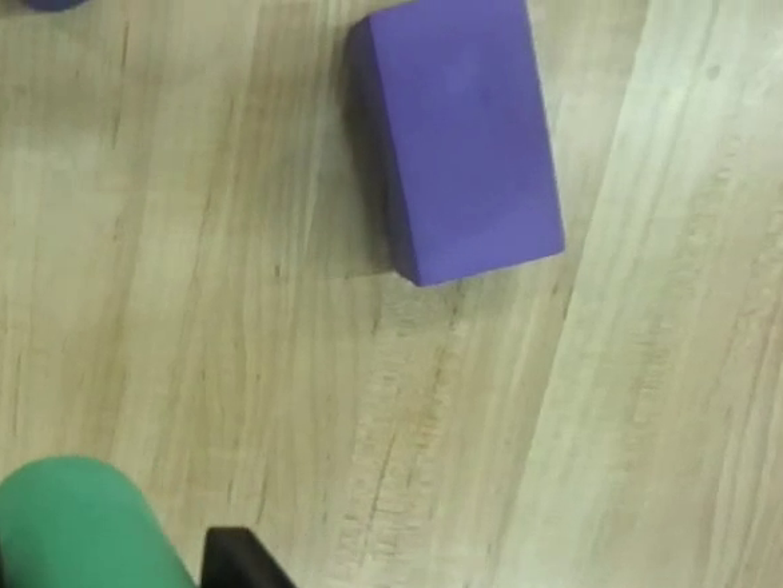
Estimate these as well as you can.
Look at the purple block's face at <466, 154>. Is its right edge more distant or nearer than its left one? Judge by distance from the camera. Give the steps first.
Normal (right, down, forward): [0.15, 0.12, -0.98]
Result: more distant
